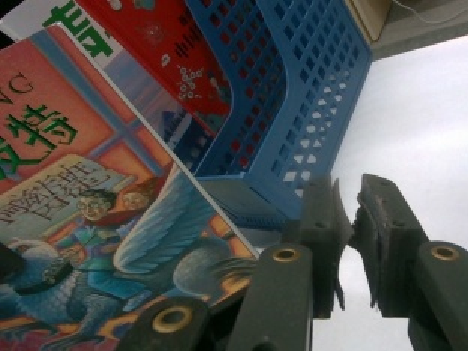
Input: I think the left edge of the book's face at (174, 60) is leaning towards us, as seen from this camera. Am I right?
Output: yes
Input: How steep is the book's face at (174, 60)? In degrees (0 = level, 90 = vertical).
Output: 84 deg
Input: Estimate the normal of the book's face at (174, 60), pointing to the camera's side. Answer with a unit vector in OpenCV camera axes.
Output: (0.62, 0.13, -0.77)
